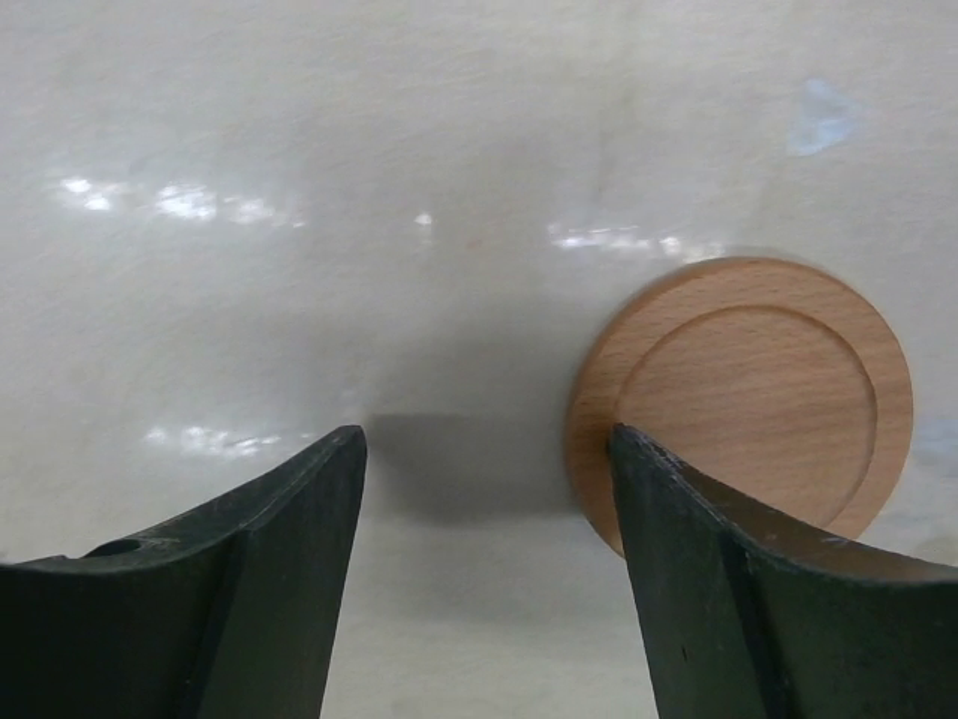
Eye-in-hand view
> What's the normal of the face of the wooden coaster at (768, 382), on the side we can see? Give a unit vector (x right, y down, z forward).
[-0.01, 0.19, -0.98]
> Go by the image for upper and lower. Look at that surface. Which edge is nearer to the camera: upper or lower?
The upper edge.
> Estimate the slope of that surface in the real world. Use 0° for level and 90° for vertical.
1 degree.
